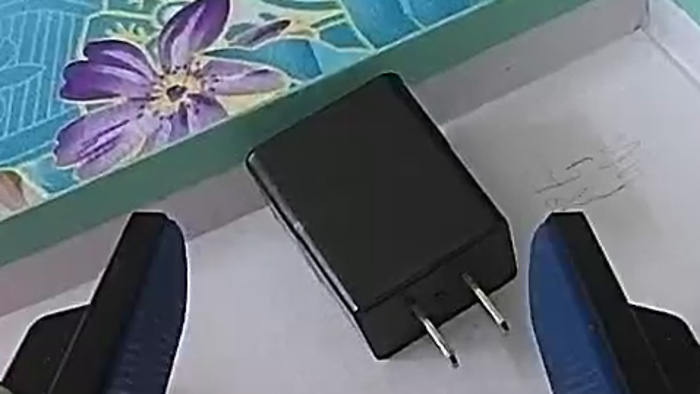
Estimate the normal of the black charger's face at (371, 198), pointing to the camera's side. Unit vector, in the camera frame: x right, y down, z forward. [-0.21, -0.49, -0.84]
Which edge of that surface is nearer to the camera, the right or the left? Right.
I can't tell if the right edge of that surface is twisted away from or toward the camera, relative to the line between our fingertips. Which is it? Toward.
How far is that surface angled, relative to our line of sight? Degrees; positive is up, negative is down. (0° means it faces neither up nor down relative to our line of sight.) 30
